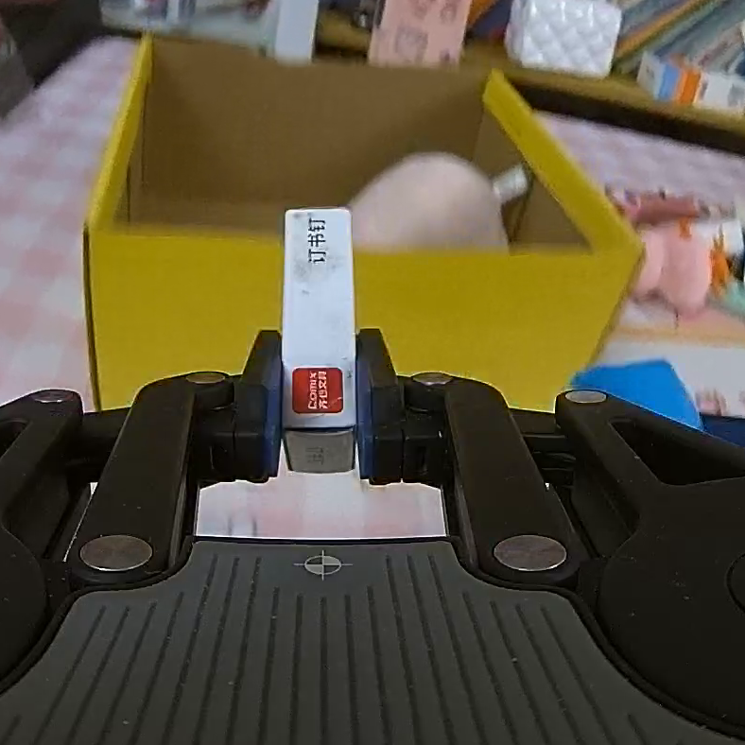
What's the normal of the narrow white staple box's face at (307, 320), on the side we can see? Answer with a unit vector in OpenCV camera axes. (0.04, -0.53, -0.85)
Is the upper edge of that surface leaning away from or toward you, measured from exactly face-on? away from me
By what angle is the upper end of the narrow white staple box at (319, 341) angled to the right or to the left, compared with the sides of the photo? 0°
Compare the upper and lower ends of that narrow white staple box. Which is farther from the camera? the upper end
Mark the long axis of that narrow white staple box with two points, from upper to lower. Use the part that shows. (319, 207) and (319, 475)
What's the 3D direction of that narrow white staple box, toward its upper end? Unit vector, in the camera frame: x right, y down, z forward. (-0.05, -0.85, 0.53)
